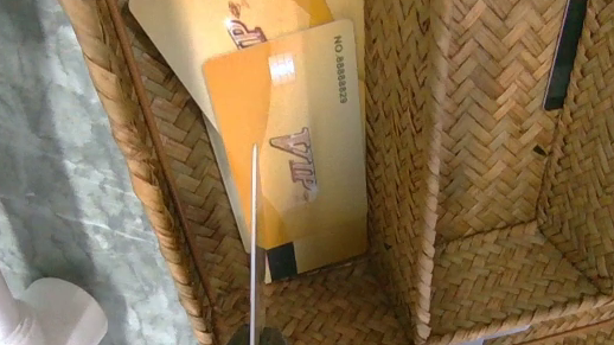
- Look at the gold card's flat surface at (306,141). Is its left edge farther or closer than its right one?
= Closer
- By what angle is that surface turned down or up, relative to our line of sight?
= 27° down
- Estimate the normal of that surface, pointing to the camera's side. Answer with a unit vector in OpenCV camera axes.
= x=0.31, y=0.47, z=-0.83
